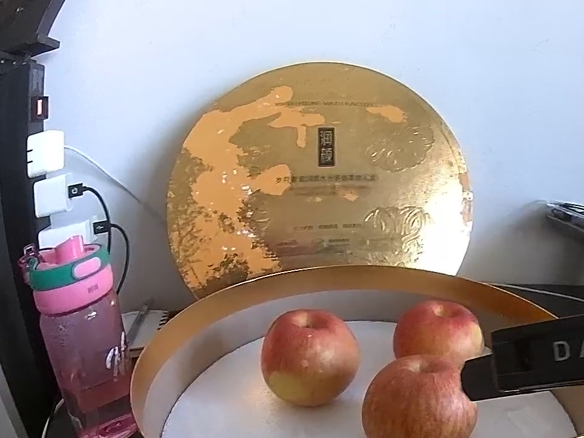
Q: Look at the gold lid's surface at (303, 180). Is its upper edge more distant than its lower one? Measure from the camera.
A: yes
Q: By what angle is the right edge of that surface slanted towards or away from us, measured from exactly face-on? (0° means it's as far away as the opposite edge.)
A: away from us by 7 degrees
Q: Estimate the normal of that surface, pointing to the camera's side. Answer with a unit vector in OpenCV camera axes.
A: (0.09, -0.13, -0.99)
